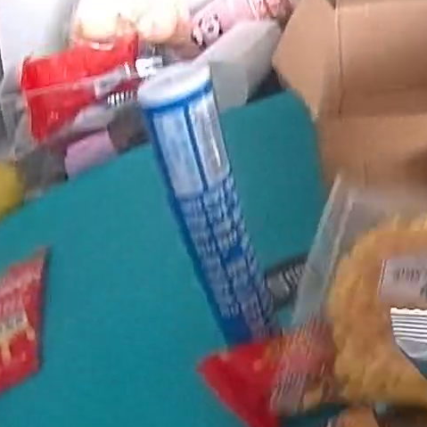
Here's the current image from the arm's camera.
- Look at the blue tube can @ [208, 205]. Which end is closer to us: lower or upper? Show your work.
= Ends: upper [175, 67]; lower [255, 340]
Axis, lower to upper (right, down, forward): [-0.28, -0.82, -0.50]
Result: upper
